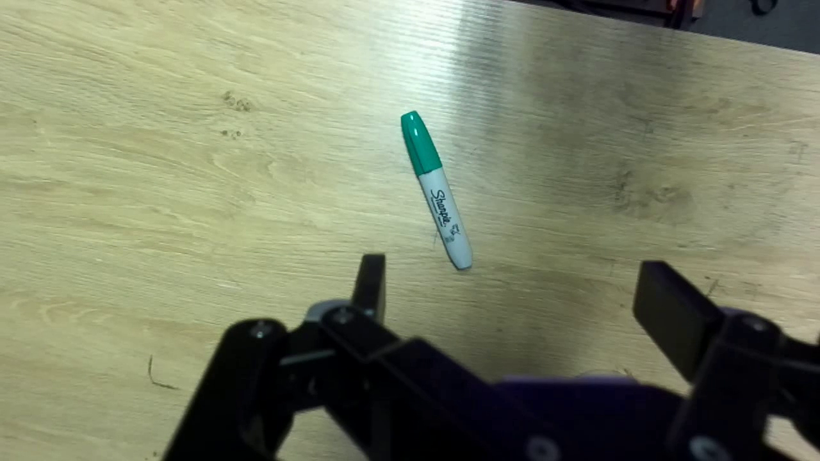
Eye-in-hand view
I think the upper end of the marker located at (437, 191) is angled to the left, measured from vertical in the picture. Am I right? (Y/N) Y
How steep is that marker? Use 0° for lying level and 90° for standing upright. 0°.
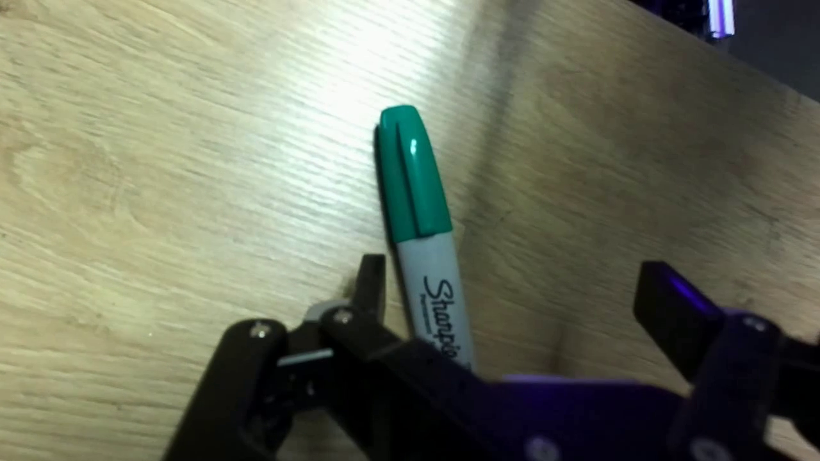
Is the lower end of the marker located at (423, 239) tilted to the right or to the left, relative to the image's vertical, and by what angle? Right by 14°.
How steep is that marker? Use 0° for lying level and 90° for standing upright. 0°.
